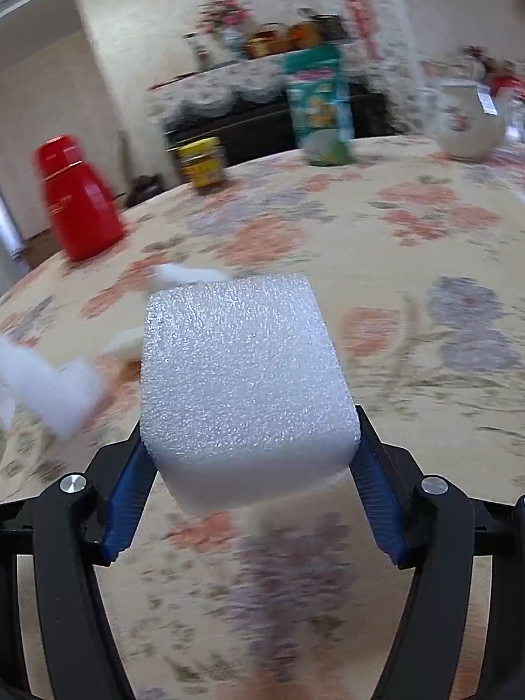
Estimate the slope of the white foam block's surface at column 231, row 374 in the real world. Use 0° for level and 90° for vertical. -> 17 degrees
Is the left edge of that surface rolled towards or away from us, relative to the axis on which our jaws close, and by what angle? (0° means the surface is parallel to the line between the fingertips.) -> away by 4 degrees
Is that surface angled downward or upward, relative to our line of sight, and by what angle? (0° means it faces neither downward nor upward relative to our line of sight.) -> up by 33 degrees
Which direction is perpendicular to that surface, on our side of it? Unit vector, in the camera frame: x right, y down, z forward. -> x=-0.05, y=-0.60, z=-0.80
